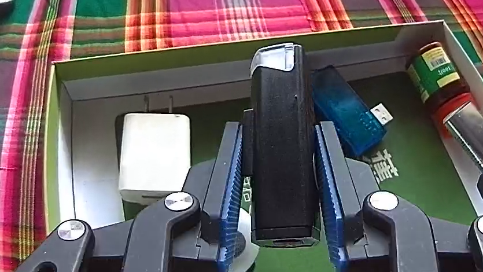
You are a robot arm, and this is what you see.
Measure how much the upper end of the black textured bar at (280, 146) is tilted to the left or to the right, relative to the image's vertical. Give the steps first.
Ends: upper (275, 43); lower (285, 247)
Result: Left by 3 deg
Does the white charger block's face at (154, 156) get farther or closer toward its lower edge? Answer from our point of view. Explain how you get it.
Normal (right, down, forward): [0.12, -0.45, -0.88]
Result: Closer
